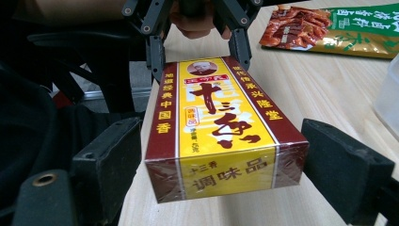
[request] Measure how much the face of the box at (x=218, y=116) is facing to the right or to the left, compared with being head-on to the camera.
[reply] 1° left
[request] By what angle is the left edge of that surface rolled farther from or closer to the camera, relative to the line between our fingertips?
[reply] 4° farther
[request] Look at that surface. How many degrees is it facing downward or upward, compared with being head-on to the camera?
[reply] 56° up
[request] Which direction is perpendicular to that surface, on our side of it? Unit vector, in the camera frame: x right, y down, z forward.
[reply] x=-0.06, y=-0.83, z=-0.55
